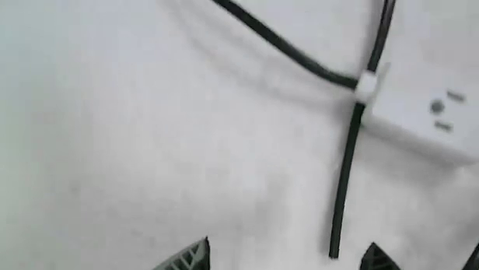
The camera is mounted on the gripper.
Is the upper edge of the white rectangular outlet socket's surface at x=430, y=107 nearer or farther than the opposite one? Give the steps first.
Normal (right, down, forward): (-0.06, -0.09, -0.99)
Result: farther
